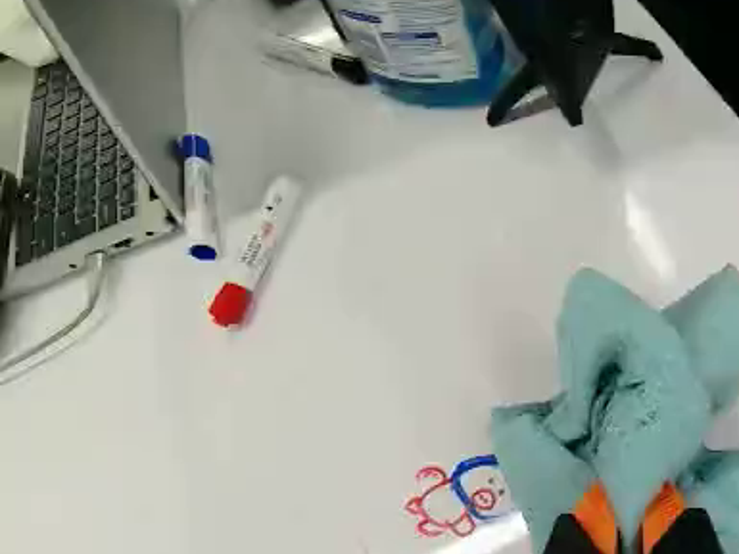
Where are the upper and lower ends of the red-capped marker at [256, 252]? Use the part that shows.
[292, 180] and [220, 325]
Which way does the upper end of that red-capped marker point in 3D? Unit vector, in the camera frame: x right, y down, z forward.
[0.35, -0.84, 0.41]
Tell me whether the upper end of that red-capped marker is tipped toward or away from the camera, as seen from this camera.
Away from the camera
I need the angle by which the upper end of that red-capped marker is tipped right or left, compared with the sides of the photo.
Right by 26 deg
